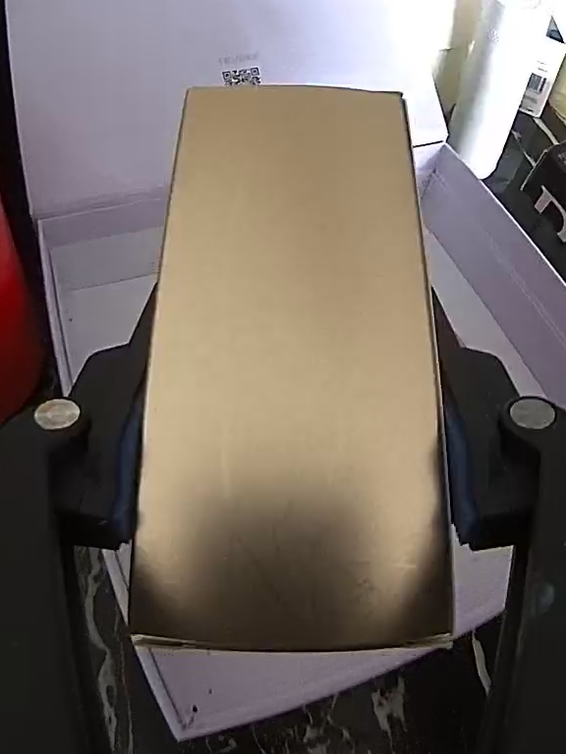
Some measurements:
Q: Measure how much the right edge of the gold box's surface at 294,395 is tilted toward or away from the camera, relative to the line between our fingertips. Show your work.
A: Normal (right, down, forward): x=0.02, y=-0.27, z=-0.96
Line between the fingertips: x=1.00, y=0.00, z=0.01
Result: away from the camera by 1 degree
